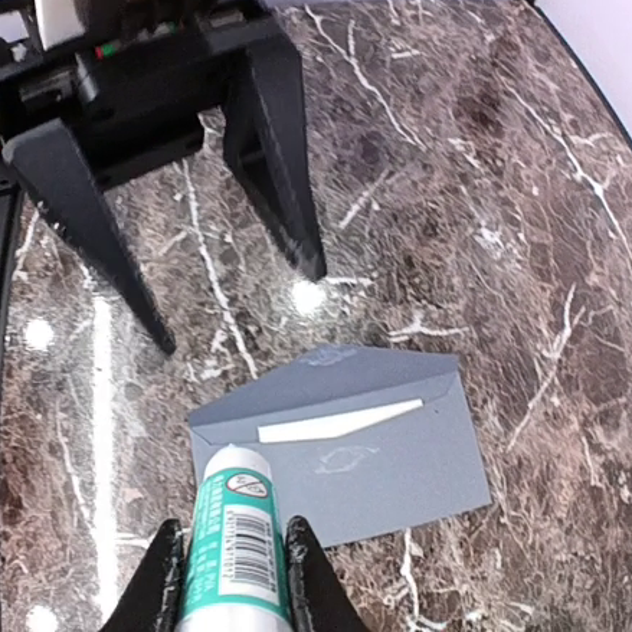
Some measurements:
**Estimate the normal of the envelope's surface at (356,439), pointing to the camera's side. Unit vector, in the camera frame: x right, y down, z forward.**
x=0.04, y=-0.37, z=-0.93

